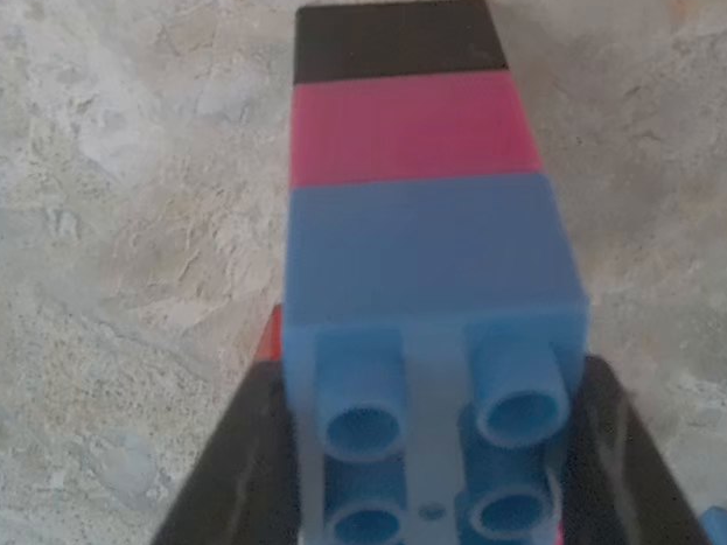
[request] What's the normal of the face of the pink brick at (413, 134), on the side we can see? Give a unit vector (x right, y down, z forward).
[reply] x=-0.07, y=-0.65, z=-0.76
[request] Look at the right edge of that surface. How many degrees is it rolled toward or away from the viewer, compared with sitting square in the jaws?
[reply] 2° toward
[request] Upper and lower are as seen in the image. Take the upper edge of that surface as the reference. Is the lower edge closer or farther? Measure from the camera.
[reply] Closer
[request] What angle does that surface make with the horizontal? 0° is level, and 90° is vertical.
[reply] 89°
